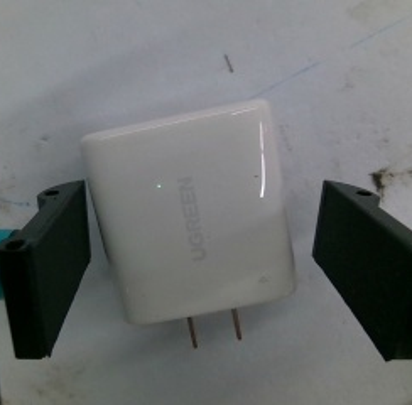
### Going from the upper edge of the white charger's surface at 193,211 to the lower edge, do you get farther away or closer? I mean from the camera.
Farther away.

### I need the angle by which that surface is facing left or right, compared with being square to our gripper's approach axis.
Left by 1 degree.

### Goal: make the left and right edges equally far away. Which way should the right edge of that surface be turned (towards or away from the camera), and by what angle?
Turn it towards the camera by 3 degrees.

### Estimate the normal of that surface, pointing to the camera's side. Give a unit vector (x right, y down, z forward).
x=0.08, y=0.16, z=-0.98

